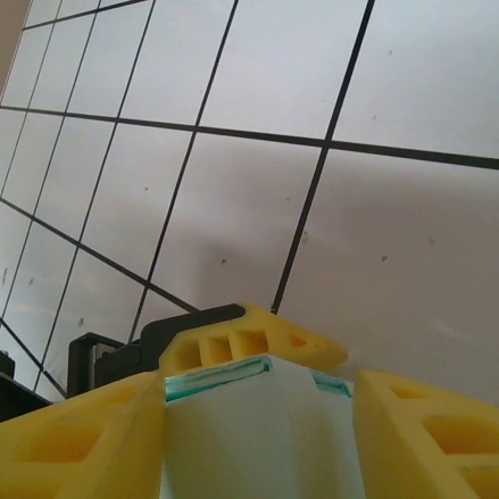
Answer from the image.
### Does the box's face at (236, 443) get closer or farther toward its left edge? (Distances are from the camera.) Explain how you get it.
Normal (right, down, forward): [-0.40, -0.29, -0.87]
Result: Farther

